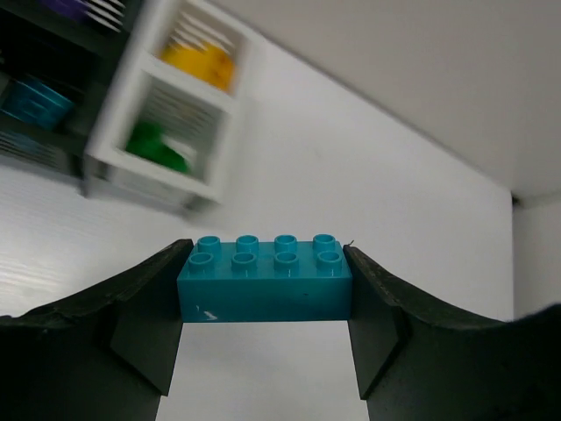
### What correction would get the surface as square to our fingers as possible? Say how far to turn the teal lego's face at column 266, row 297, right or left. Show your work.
Normal (right, down, forward): [0.02, 0.29, -0.96]
Fingers: [0.01, -0.77, 0.64]
Result: turn it left by 2 deg

